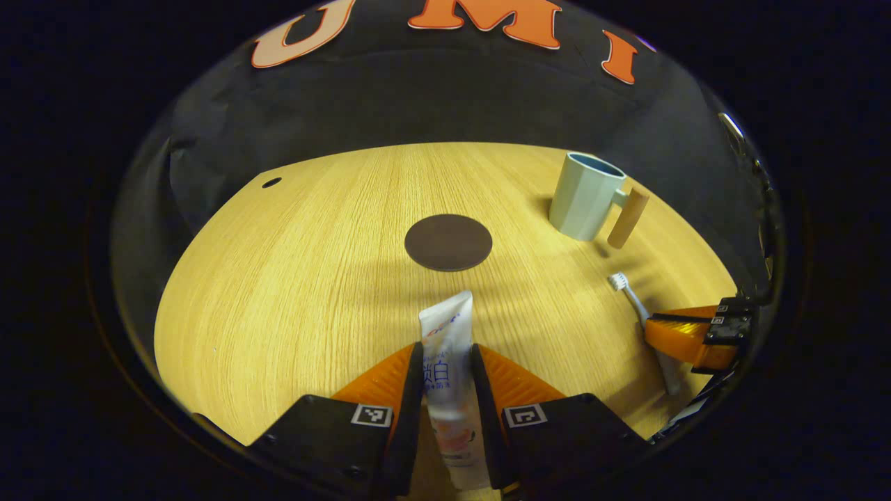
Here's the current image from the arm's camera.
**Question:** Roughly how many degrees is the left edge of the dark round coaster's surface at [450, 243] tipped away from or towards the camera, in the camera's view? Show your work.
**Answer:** Normal (right, down, forward): x=0.00, y=-0.68, z=-0.73
Result: towards by 1°

